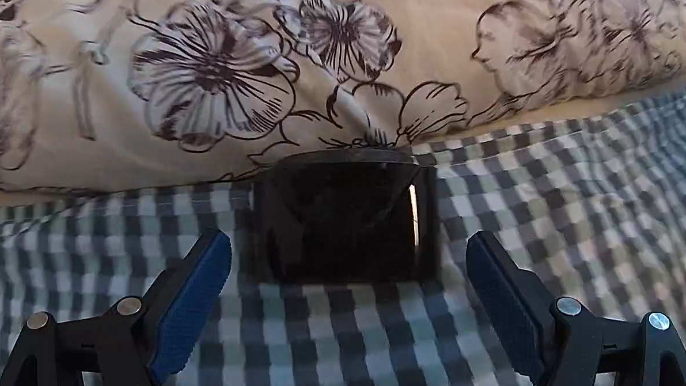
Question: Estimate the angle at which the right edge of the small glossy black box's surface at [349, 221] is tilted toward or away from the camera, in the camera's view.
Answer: 3° toward.

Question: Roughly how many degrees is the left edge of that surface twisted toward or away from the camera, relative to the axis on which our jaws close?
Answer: 4° away.

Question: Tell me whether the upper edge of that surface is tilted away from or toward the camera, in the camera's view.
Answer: Toward.

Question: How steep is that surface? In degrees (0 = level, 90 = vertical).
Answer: 36°.

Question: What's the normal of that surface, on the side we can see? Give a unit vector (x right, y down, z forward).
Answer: [-0.07, 0.08, -0.99]

